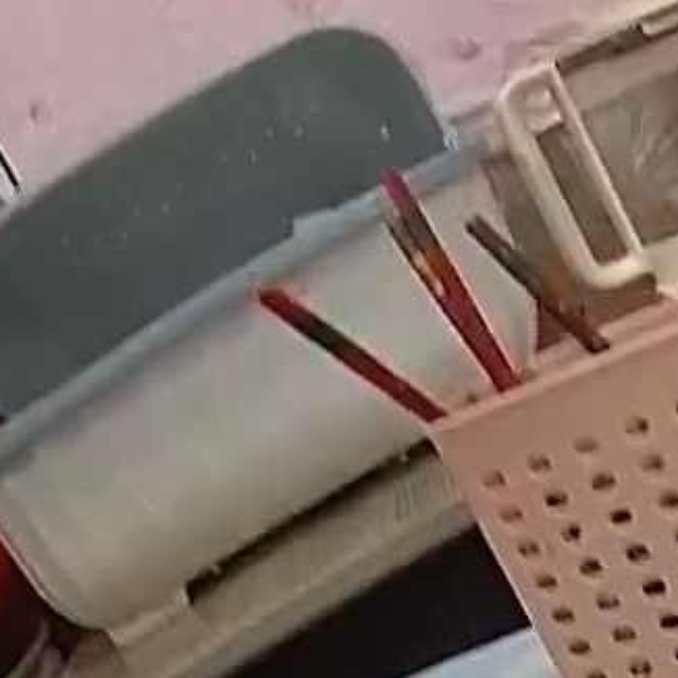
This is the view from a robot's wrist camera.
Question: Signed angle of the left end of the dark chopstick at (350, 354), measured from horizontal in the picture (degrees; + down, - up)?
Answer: -35

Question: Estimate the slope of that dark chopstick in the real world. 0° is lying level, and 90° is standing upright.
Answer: 65°

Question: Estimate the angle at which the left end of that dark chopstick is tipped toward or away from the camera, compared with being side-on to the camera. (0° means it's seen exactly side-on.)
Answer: toward by 6°

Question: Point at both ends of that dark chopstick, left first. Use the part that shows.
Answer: (258, 289) and (443, 420)

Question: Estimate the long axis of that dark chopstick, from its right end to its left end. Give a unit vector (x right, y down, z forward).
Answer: x=-0.80, y=-0.59, z=-0.08

